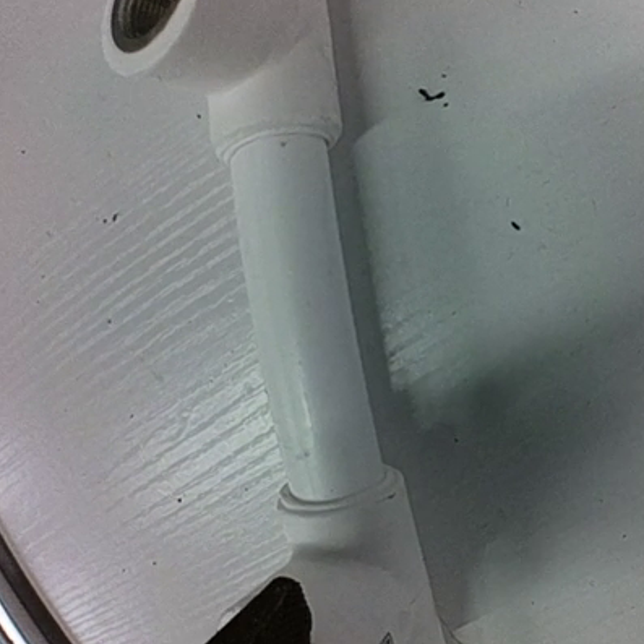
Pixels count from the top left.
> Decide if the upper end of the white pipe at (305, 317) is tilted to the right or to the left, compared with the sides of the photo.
Left
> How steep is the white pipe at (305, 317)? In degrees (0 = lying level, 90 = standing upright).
1°
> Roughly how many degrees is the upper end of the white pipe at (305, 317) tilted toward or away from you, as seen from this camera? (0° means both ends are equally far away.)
0°
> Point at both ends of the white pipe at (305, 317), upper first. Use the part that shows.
(279, 135) and (343, 497)
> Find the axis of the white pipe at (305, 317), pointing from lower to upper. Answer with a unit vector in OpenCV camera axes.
[-0.18, -0.98, -0.01]
